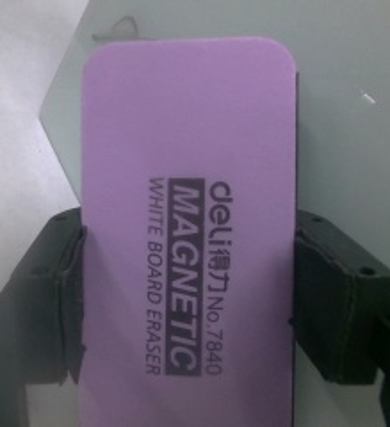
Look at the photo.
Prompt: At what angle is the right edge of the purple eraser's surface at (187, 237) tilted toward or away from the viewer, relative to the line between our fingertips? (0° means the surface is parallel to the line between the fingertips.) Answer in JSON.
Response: {"direction": "toward", "degrees": 8}

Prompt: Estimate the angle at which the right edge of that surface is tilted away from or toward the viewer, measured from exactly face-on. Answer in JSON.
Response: {"direction": "toward", "degrees": 2}

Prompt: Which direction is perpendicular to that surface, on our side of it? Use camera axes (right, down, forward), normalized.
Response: [-0.01, 0.03, -1.00]

